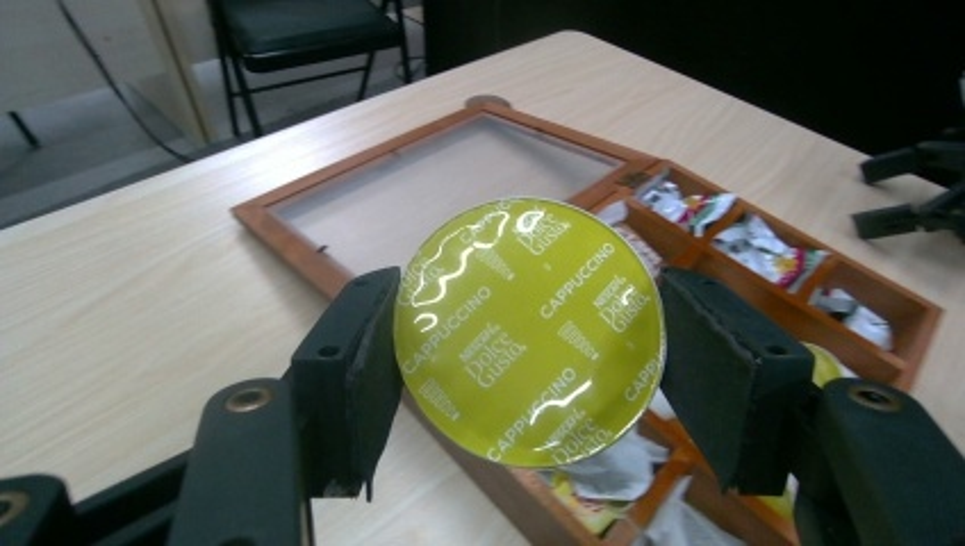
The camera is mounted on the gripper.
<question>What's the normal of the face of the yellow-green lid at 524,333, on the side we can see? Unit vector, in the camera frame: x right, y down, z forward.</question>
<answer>x=-0.04, y=-0.26, z=-0.97</answer>
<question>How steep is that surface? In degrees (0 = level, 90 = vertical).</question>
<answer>29 degrees</answer>
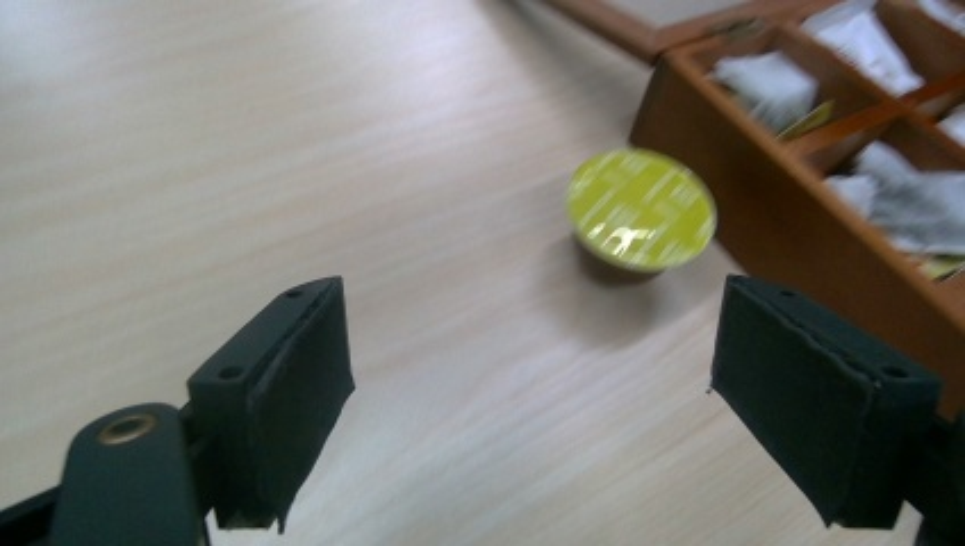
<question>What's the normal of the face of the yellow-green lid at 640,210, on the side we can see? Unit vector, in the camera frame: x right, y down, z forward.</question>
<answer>x=0.00, y=-0.50, z=-0.87</answer>
